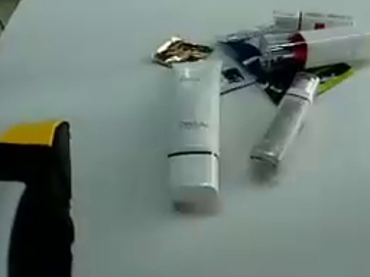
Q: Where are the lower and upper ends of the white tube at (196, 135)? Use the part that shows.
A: (193, 209) and (201, 59)
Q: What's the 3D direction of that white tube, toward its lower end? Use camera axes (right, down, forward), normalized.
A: (-0.08, 0.74, -0.67)
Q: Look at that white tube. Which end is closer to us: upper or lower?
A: The lower end
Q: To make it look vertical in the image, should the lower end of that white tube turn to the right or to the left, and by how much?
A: Turn it 3° to the right
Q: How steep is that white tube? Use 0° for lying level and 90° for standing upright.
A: 4°
